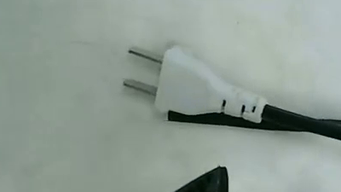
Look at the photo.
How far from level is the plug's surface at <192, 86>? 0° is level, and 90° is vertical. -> 3°.
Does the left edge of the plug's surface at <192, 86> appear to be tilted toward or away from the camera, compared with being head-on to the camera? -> Away.
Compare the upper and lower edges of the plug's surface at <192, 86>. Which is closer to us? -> Upper.
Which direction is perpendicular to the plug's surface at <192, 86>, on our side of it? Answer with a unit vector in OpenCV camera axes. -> (-0.27, 0.28, -0.92)
